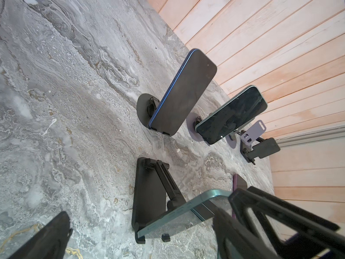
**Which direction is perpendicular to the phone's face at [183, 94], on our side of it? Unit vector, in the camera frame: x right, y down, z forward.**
(0.46, 0.55, -0.70)

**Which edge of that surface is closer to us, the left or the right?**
the left edge

